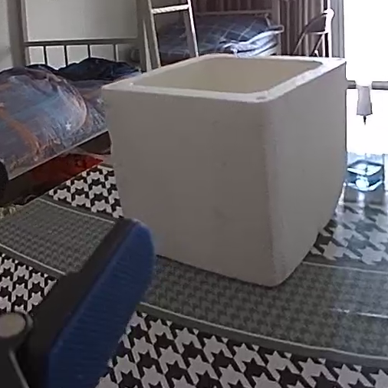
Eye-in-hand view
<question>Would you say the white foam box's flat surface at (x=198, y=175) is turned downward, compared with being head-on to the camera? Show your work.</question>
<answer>Normal (right, down, forward): x=-0.58, y=0.41, z=-0.70
Result: Yes</answer>
